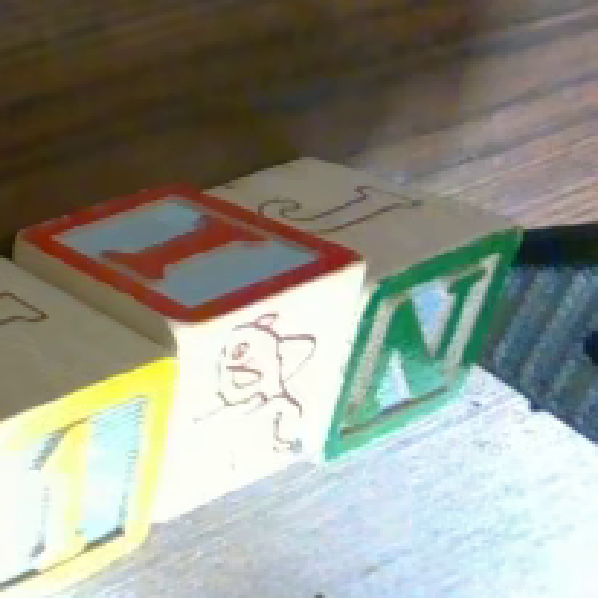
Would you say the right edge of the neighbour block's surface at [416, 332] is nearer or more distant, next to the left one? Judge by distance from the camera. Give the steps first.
Normal (right, down, forward): [0.79, 0.37, -0.49]
Result: More distant.

